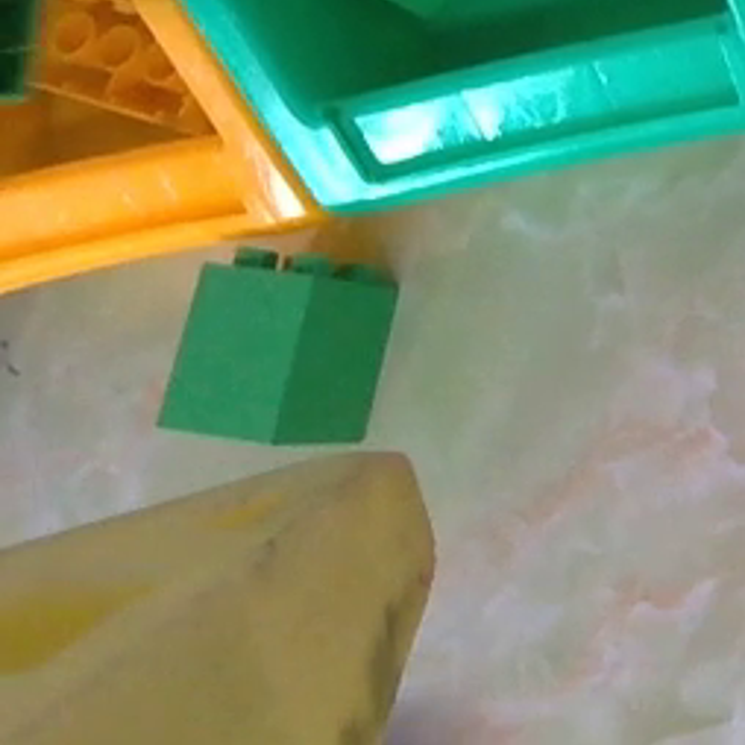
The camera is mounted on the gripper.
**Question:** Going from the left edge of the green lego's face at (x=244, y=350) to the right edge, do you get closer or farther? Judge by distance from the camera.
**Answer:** Closer.

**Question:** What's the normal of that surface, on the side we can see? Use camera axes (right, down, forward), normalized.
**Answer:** [-0.56, -0.07, -0.82]

